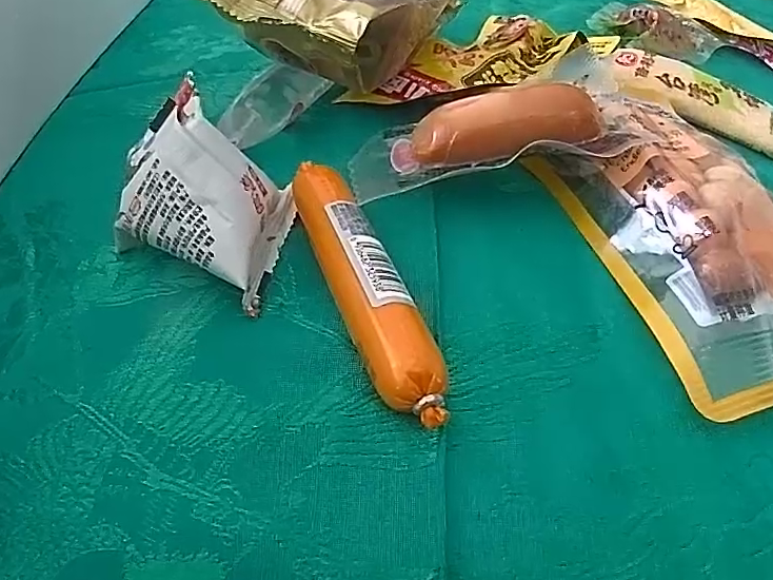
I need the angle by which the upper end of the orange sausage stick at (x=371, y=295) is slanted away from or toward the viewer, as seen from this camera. Away by 44 degrees.
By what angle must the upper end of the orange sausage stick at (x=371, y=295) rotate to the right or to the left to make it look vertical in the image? Turn it right by 26 degrees.
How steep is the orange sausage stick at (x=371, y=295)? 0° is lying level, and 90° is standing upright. 3 degrees.
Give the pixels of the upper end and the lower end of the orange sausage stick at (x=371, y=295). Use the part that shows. (x=305, y=163) and (x=436, y=429)
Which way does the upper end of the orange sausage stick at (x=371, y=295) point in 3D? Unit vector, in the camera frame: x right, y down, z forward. x=-0.34, y=-0.67, z=0.66
